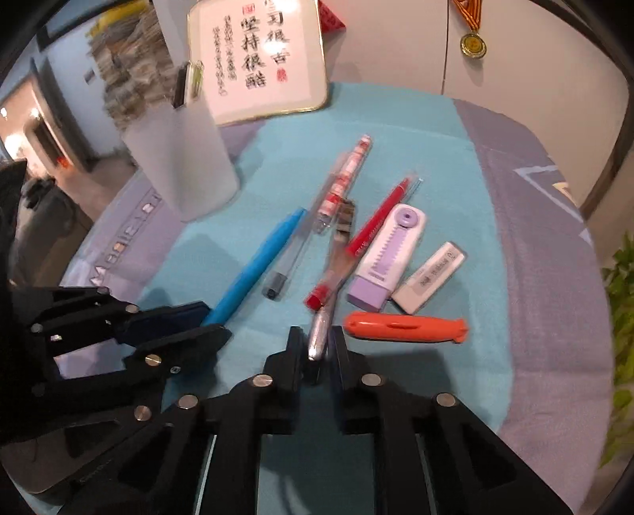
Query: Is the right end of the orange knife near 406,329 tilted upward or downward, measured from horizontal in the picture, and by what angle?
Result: 3 deg down.
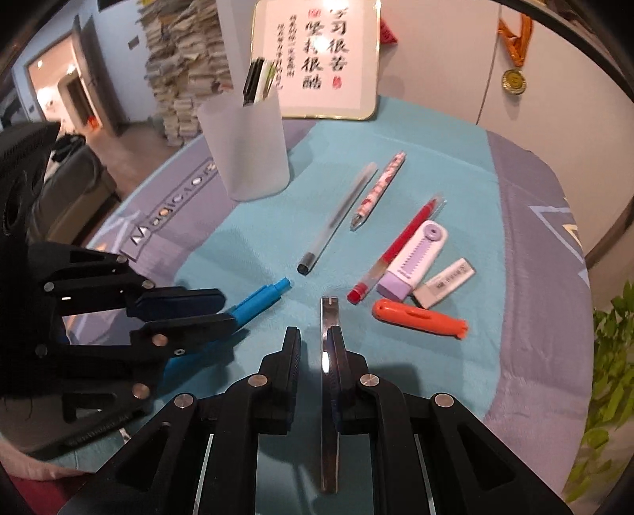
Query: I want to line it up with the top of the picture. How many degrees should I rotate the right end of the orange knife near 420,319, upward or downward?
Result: Turn it 15 deg up.
